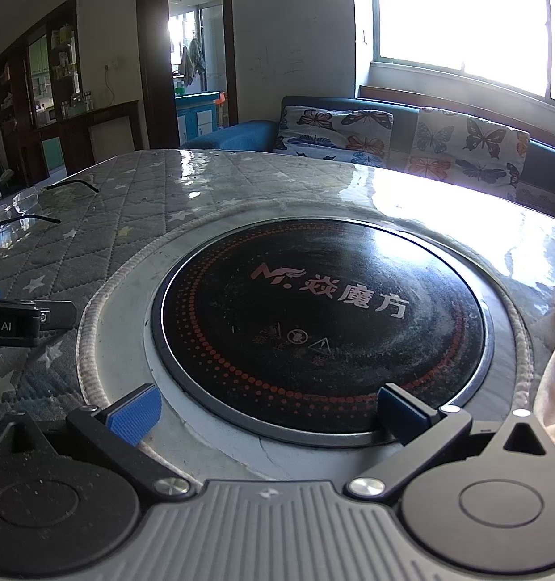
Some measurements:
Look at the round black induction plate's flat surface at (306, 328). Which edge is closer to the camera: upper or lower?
Lower.
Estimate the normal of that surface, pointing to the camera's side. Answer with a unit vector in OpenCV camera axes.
(0.00, -0.80, -0.60)
